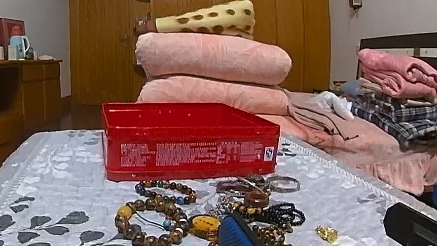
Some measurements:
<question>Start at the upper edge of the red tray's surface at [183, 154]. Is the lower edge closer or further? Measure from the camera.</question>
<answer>Further</answer>
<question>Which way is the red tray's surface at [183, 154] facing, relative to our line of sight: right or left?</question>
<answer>Right</answer>
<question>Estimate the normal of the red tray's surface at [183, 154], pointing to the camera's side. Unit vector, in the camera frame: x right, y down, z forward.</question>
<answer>[0.39, 0.18, -0.90]</answer>
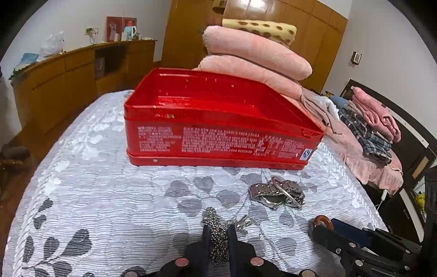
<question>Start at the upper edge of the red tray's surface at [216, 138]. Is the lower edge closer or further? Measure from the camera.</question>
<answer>Further</answer>
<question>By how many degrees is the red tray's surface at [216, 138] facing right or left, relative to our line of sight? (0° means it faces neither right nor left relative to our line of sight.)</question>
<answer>13 deg right</answer>
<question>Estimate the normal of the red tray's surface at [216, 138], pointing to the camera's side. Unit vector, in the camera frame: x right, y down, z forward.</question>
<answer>[0.20, 0.54, -0.82]</answer>
